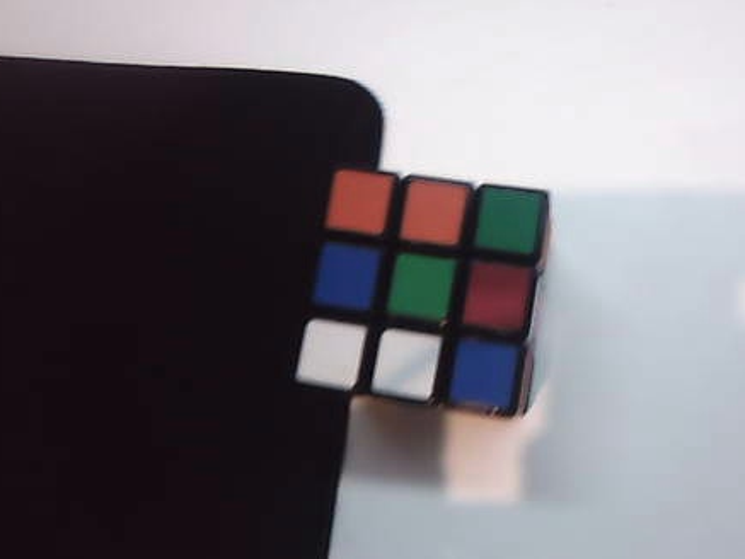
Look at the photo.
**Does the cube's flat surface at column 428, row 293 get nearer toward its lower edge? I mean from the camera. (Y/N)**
Y

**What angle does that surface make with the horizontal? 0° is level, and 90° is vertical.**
1 degree

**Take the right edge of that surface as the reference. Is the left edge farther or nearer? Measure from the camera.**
farther

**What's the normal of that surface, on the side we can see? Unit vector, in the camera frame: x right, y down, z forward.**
[-0.24, -0.17, -0.96]

